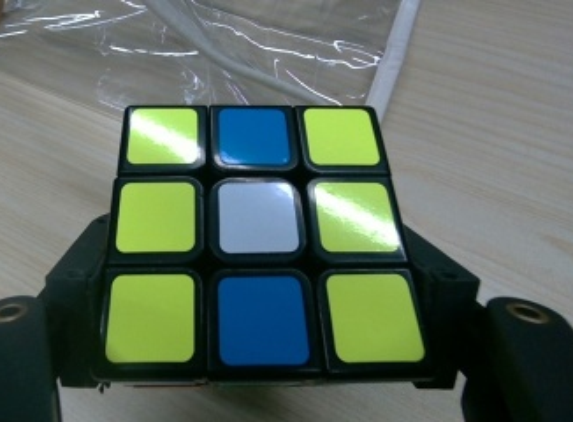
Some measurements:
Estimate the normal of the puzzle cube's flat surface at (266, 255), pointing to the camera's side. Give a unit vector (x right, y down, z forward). (0.17, -0.46, -0.87)
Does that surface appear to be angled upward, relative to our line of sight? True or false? True
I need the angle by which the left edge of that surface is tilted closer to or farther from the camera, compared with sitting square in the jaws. 0 degrees
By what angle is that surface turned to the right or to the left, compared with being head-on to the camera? To the right by 8 degrees
